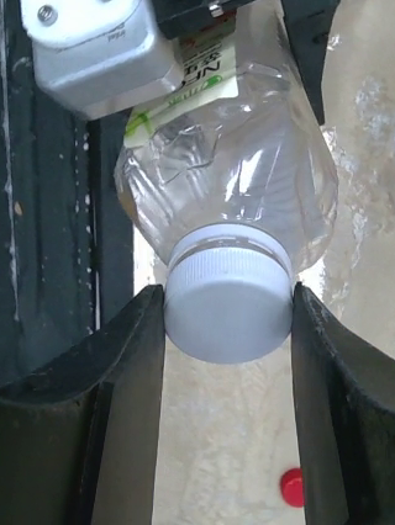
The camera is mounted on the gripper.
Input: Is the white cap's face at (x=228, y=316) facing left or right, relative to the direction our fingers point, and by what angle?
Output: 2° right.
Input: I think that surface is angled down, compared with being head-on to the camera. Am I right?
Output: Yes.
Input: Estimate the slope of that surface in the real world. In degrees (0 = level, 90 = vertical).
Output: 22°.
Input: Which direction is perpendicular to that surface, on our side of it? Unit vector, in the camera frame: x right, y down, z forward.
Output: [-0.03, 0.58, -0.81]
